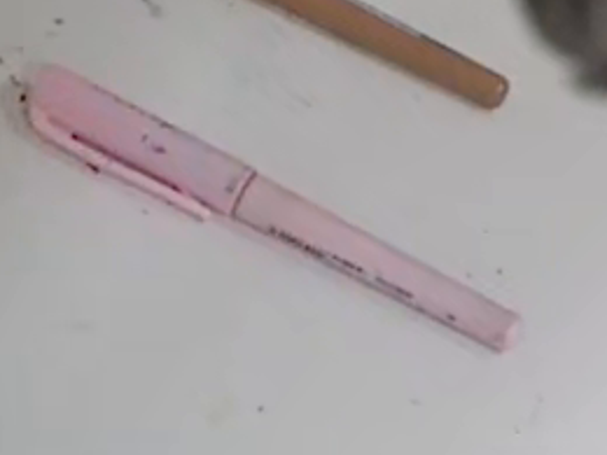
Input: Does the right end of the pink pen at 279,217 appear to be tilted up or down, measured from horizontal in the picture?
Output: down
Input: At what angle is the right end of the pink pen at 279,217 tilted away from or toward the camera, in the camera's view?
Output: 6° toward
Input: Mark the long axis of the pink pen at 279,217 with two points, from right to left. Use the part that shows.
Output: 515,334 and 18,89
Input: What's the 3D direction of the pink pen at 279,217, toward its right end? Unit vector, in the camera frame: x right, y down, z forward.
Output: x=0.89, y=0.45, z=-0.08
